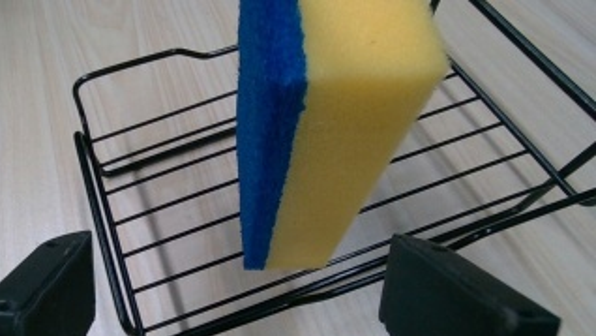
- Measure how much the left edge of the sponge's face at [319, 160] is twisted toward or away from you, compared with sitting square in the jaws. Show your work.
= Normal (right, down, forward): [0.12, 0.83, -0.54]
Line between the fingertips: [0.97, 0.02, 0.24]
Result: 0 degrees.
